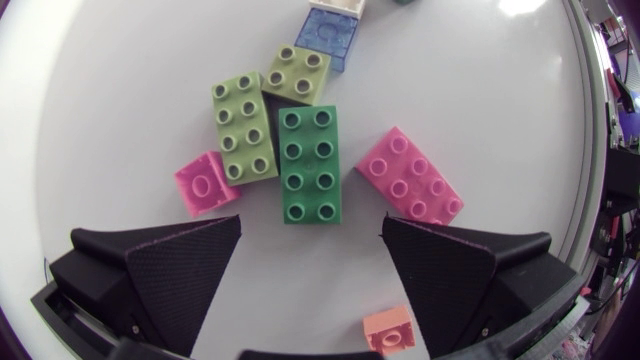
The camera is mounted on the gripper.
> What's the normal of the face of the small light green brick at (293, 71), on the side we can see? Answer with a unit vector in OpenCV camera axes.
[-0.09, 0.11, -0.99]
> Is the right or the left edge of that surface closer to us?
right
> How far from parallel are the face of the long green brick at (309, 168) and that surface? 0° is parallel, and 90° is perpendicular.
3°
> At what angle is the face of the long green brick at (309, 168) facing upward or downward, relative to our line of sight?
0°
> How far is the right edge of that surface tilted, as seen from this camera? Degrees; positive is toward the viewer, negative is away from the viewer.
8
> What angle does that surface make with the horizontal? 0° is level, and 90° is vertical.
2°
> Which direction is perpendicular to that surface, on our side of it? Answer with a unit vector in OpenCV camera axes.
[-0.09, 0.06, -0.99]
